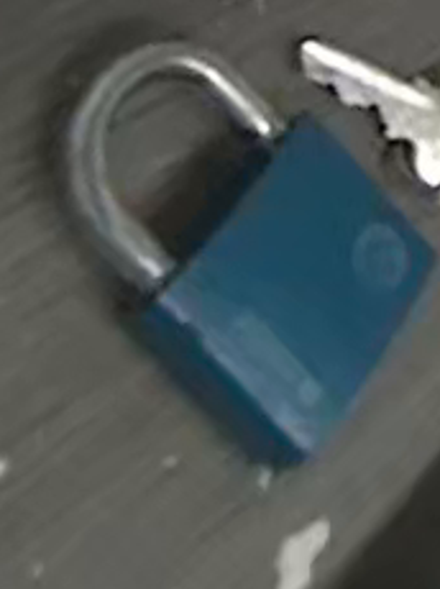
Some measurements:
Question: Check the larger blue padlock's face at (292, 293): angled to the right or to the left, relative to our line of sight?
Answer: right

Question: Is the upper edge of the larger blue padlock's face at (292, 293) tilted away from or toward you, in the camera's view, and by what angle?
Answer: 13° away

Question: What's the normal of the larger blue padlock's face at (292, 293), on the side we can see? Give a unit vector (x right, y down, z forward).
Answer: x=0.49, y=-0.19, z=-0.85

